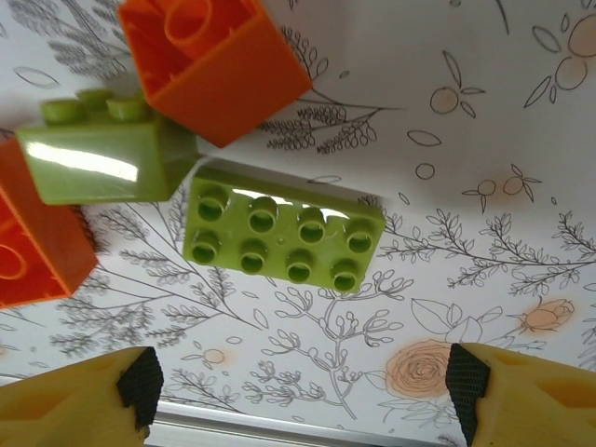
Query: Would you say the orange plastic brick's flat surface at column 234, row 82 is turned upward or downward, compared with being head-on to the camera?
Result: Down.
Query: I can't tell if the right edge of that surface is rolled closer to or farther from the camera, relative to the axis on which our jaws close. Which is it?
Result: Farther.
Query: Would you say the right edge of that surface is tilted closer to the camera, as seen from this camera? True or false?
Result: False.
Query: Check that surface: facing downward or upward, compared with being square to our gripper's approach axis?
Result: Down.
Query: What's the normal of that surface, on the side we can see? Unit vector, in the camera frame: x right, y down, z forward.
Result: [0.38, 0.84, -0.39]
